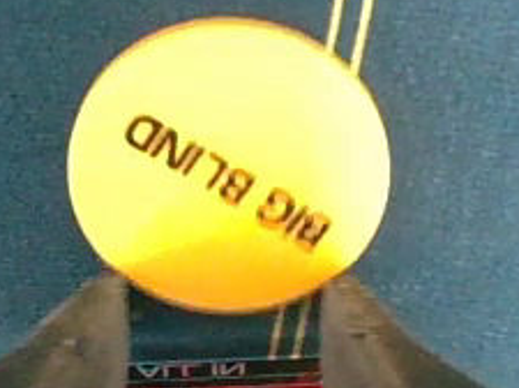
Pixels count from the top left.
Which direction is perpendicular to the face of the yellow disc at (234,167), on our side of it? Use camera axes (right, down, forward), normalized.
(0.00, 0.45, -0.90)
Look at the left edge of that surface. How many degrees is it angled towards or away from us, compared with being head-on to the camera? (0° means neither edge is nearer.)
2 deg away
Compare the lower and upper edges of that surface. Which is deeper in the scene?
lower
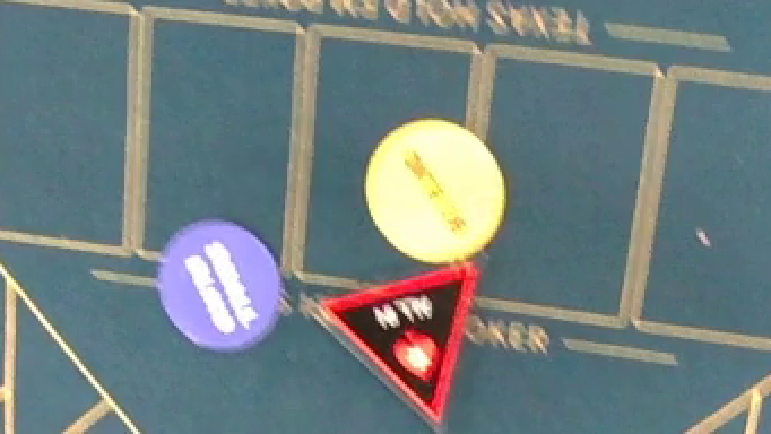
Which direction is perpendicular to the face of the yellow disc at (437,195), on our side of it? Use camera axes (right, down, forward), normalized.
(-0.22, 0.03, -0.98)
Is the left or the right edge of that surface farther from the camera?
left
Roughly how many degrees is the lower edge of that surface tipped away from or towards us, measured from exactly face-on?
0 deg
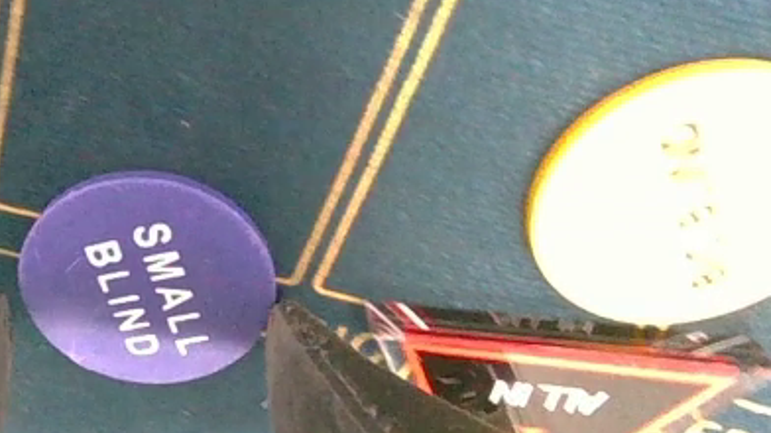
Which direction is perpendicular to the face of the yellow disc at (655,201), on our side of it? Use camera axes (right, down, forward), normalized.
(0.15, 0.52, -0.84)
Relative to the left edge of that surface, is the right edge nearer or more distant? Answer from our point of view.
more distant
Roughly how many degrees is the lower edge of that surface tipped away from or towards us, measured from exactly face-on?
33 deg away
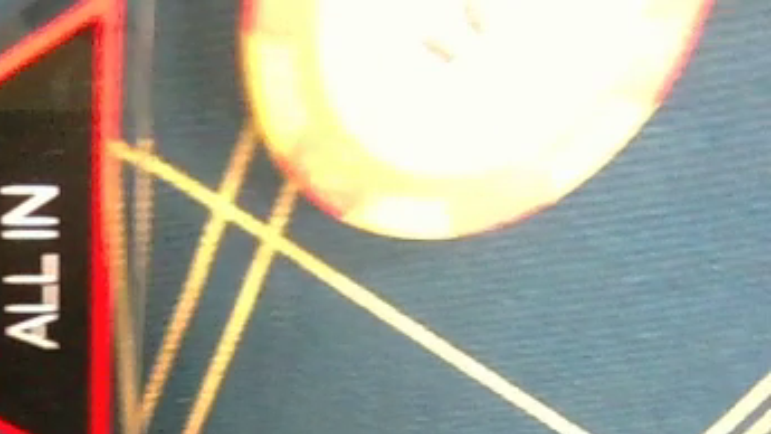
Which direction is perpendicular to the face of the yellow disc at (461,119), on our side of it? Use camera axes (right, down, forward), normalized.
(0.28, 0.28, -0.92)
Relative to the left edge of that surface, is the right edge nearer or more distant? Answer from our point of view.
more distant
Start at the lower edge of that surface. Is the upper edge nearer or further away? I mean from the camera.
nearer
